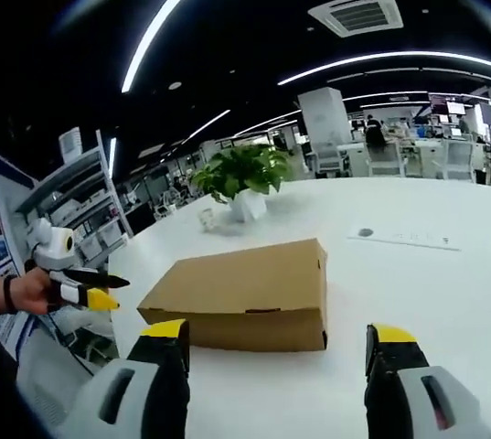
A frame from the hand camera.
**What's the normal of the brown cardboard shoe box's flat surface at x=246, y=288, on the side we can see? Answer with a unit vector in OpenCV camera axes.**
x=-0.32, y=-0.91, z=-0.28

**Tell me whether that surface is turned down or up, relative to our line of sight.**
up

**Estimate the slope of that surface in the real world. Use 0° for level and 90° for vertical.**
2°

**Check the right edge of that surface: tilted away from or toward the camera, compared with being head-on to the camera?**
toward the camera

